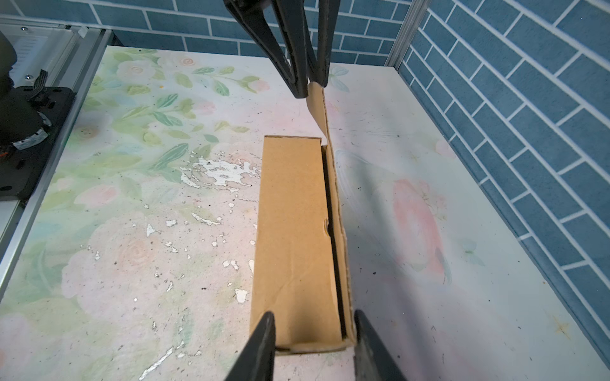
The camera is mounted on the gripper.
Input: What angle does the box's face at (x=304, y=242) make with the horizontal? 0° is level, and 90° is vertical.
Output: 13°
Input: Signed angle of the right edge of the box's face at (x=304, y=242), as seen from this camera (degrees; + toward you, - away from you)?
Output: 3
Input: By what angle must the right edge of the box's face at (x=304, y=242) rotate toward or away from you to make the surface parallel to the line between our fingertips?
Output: turn it away from me by 2°
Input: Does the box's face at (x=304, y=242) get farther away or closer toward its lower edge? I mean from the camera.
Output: closer
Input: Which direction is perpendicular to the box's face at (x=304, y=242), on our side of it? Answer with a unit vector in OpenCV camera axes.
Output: [-0.05, -0.54, -0.84]
